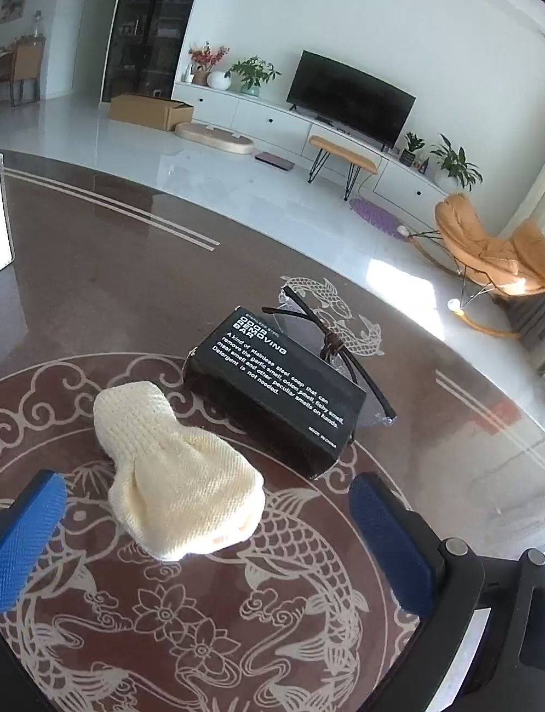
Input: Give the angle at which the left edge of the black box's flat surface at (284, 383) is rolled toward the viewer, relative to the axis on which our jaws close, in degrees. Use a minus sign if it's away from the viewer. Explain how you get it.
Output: Normal (right, down, forward): x=0.34, y=-0.58, z=-0.74
Line between the fingertips: x=0.98, y=0.01, z=0.20
Result: 10
